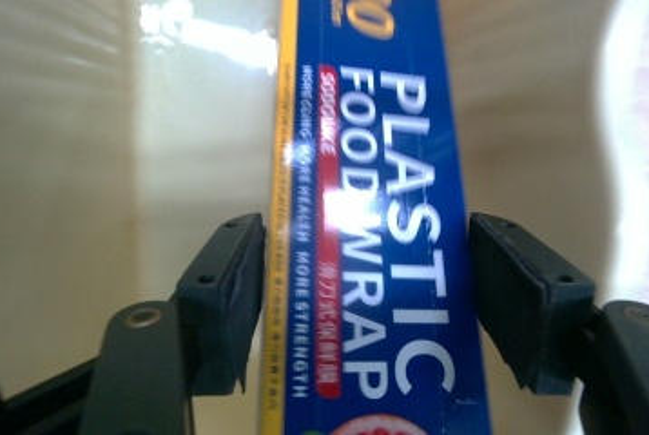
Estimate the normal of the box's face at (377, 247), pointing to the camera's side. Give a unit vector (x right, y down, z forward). [0.16, -0.29, -0.94]
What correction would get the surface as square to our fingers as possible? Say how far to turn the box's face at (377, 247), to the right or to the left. Turn it 11 degrees left.
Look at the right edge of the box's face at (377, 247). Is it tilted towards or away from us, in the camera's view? Away.
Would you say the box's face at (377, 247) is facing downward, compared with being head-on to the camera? No.
